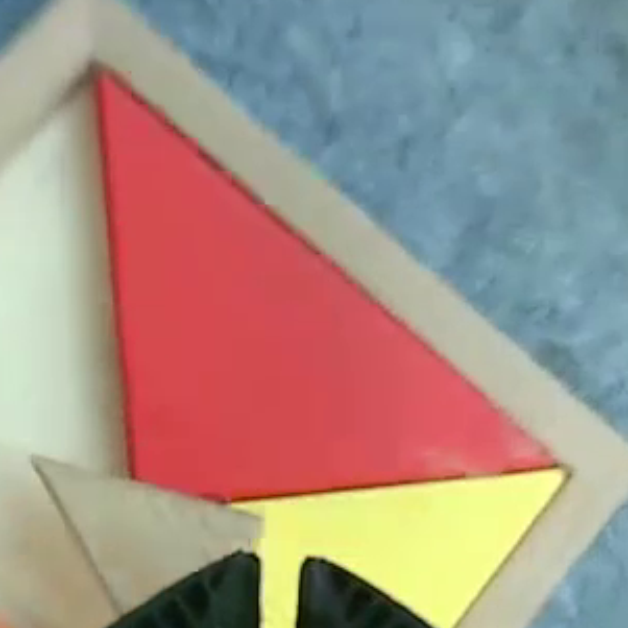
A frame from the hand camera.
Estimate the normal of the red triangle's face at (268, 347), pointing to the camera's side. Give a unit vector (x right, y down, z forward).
(0.18, -0.18, -0.97)
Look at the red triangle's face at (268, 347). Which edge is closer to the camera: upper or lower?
the lower edge
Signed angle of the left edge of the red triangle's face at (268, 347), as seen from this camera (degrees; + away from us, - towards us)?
-8
